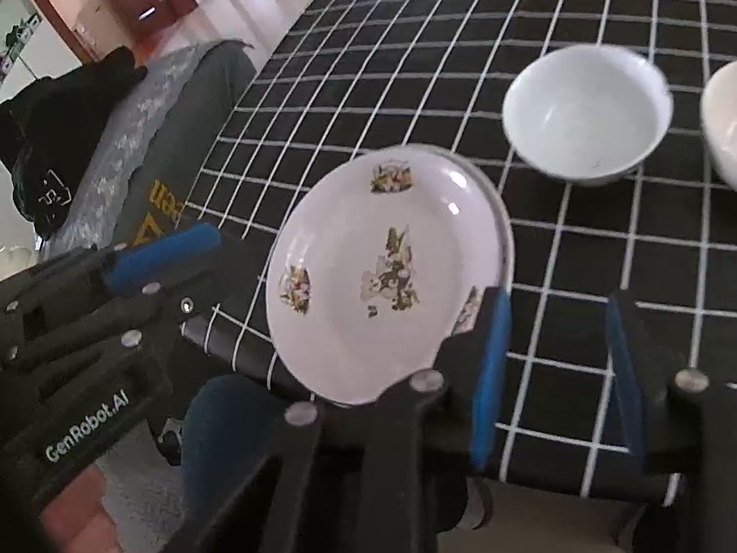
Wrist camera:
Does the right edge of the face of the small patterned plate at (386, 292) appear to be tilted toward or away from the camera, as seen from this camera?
toward

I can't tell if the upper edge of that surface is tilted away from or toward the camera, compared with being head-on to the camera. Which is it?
away

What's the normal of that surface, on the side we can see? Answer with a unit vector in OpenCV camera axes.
[-0.53, -0.32, -0.79]

